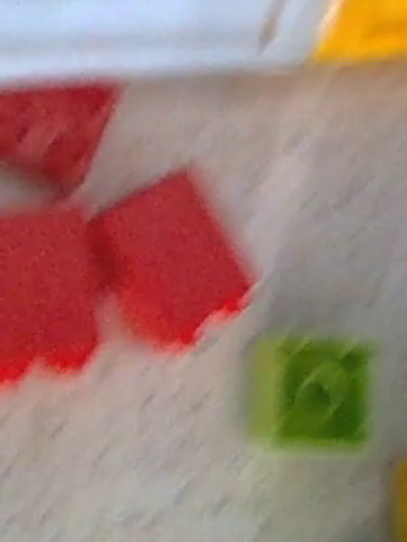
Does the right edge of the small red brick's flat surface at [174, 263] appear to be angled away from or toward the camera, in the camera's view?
Away
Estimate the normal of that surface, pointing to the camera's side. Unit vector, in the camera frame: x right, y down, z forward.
[0.37, -0.08, -0.93]
